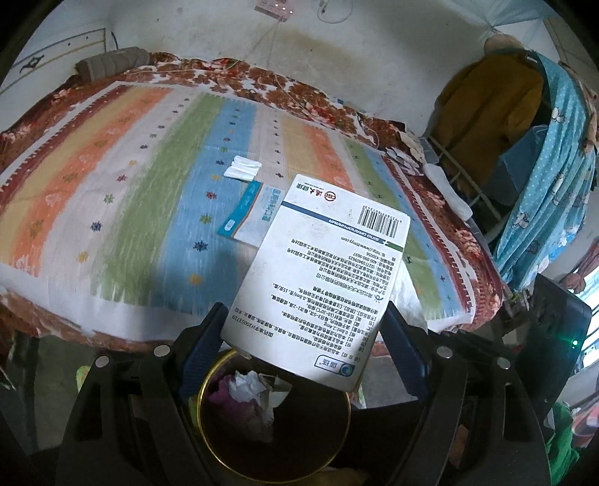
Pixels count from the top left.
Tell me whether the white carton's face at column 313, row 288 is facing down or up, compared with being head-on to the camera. Up
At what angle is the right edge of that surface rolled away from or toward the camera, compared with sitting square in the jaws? Toward by 2°
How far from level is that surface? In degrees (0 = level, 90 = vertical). 32°
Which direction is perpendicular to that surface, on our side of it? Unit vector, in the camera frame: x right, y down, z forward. (-0.03, -0.35, -0.94)
